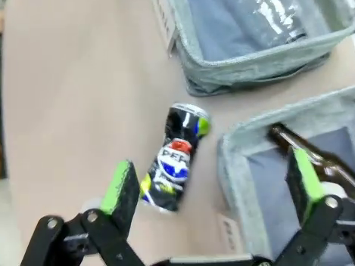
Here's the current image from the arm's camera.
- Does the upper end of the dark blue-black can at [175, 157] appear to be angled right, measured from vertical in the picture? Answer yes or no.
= Yes
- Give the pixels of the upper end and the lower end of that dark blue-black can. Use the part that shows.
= [193, 105] and [156, 208]
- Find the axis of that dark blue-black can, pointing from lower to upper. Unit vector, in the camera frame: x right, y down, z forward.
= [0.33, -0.94, 0.10]
